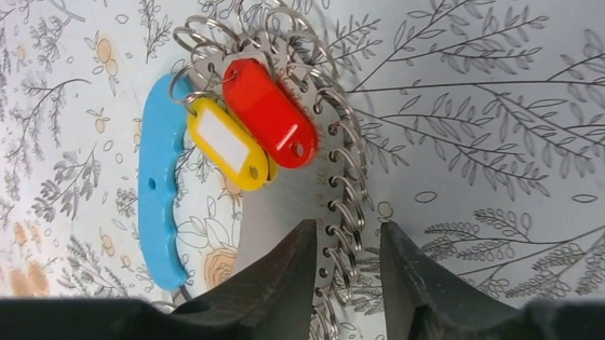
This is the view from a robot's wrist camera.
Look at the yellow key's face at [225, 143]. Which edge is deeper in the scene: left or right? Left.
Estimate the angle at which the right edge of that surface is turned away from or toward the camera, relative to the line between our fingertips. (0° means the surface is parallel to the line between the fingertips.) Toward by 30 degrees.
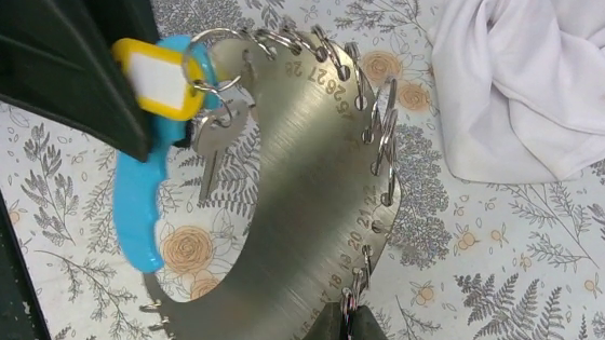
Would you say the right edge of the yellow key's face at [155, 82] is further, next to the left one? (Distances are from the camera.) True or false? False.
